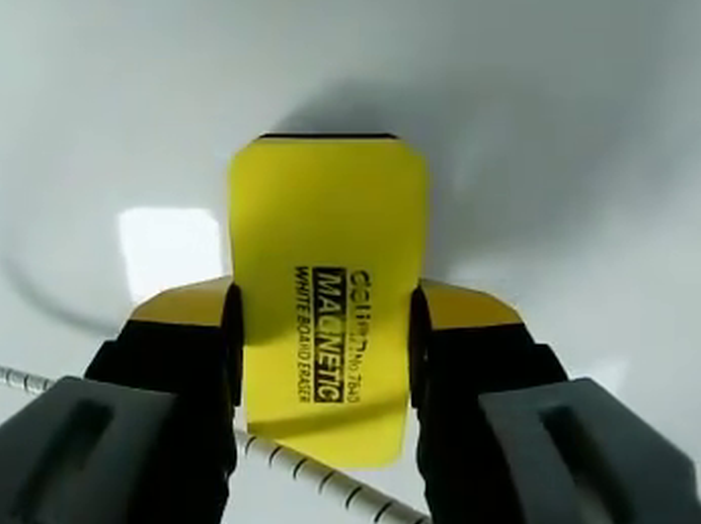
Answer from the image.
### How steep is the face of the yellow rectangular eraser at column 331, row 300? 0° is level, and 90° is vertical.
2 deg

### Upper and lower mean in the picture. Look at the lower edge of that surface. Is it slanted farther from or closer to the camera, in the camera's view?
farther from the camera

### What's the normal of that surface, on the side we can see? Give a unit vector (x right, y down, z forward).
x=0.01, y=0.34, z=-0.94

